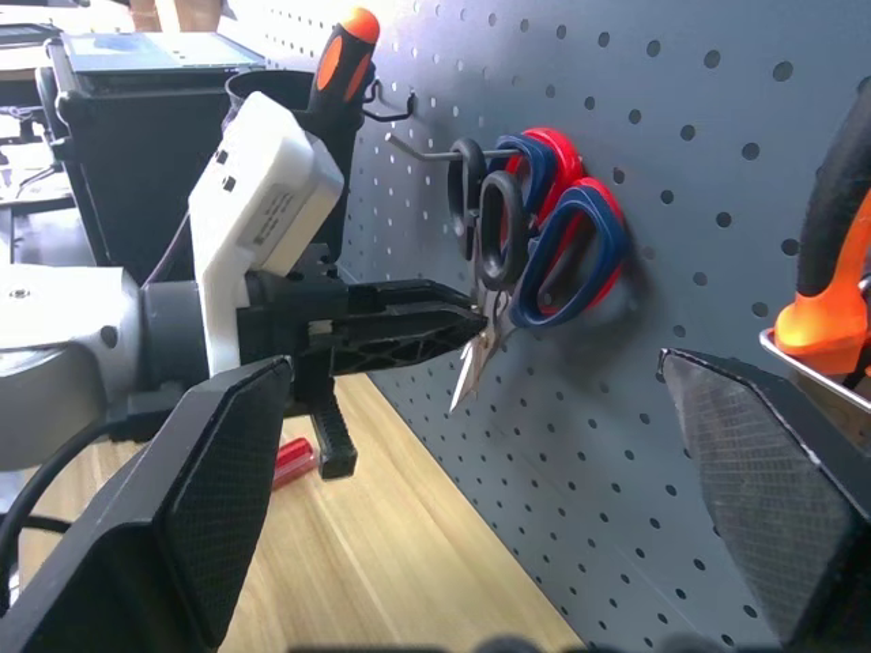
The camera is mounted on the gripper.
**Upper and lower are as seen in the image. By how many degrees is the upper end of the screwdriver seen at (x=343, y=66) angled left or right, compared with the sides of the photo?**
26° right

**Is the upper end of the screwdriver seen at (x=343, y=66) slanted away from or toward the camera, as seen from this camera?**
toward the camera

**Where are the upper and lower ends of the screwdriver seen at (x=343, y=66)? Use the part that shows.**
(x=369, y=12) and (x=318, y=116)

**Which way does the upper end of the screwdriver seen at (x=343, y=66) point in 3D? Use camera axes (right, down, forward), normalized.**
[0.52, -0.50, -0.69]

